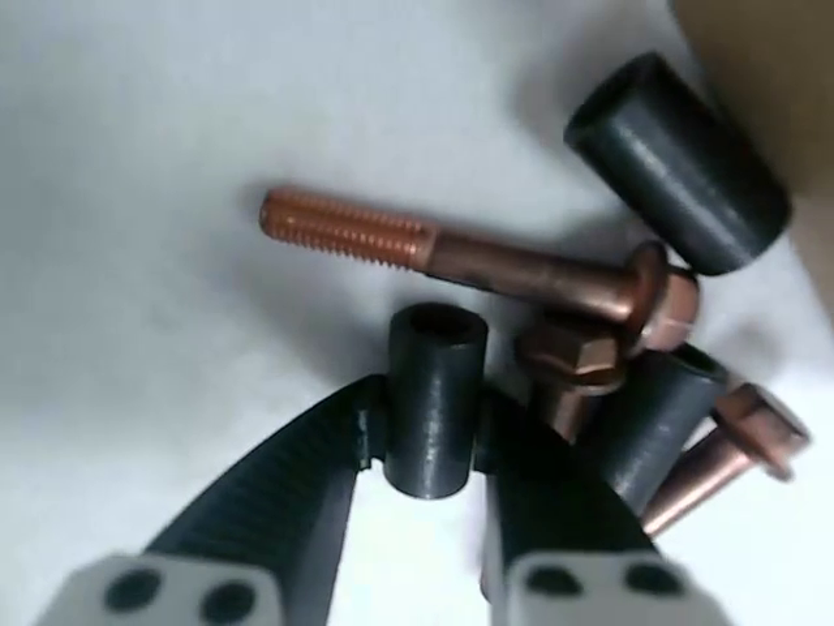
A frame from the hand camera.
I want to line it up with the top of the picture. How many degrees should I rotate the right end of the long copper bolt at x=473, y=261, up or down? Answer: turn it 14° up
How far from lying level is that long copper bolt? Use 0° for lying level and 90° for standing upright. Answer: 3°
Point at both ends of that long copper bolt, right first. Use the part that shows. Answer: x=695, y=315 and x=261, y=208
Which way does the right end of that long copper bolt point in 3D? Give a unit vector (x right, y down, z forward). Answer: (0.97, 0.24, -0.01)
